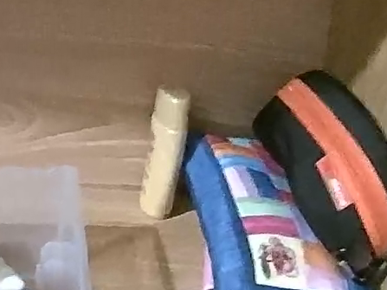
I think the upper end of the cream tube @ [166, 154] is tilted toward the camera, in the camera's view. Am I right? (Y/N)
Y

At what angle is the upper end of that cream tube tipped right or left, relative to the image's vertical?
9 degrees right

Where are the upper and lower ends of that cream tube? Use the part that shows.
[175, 87] and [154, 219]

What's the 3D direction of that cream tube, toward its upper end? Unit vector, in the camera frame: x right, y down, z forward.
[0.17, -0.89, -0.43]

